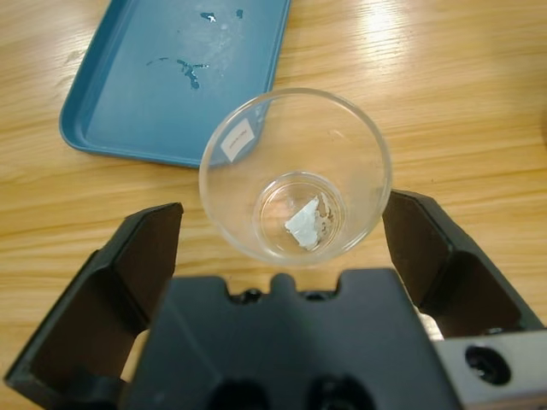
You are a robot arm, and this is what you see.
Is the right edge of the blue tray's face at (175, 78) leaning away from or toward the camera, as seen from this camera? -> toward
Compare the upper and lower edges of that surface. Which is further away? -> upper
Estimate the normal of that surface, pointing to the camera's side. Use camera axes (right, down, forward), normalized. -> [-0.13, -0.28, -0.95]
